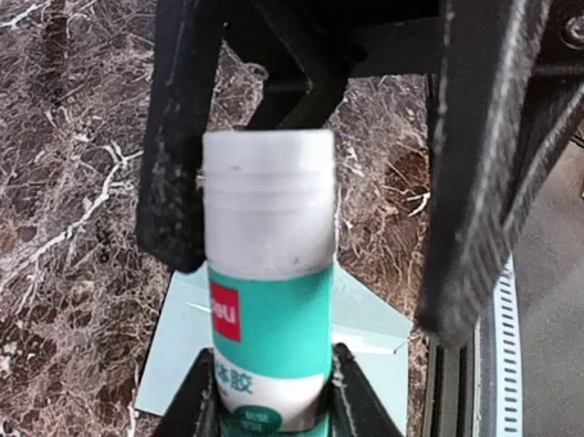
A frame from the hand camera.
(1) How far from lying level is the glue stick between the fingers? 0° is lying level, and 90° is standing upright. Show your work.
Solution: Ends: upper x=272, y=131; lower x=272, y=433
Axis, lower to upper (right, down, forward): (0.00, -0.98, -0.19)
Up: (0.36, -0.52, -0.77)
Result: 41 degrees
